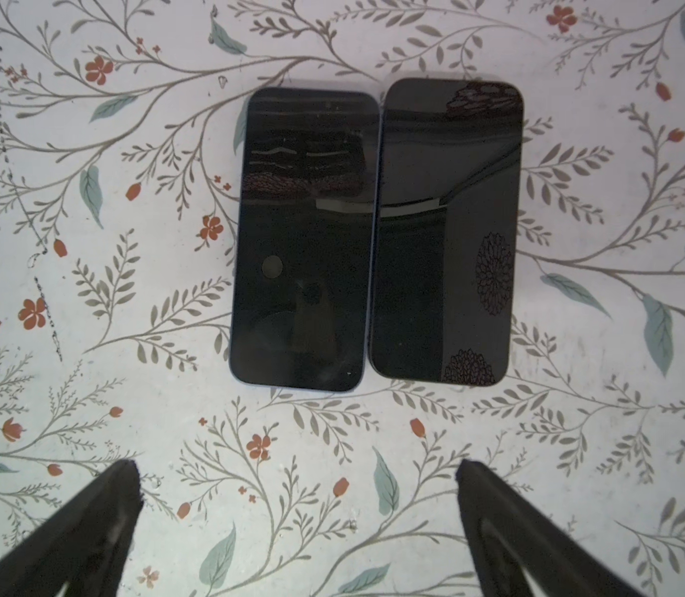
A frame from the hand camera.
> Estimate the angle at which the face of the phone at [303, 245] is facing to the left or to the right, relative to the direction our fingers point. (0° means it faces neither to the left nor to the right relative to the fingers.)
0 degrees
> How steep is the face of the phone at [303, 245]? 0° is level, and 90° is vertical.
1 degree
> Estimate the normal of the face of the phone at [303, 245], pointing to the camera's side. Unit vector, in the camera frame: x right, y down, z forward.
(0.12, -0.01, -0.99)
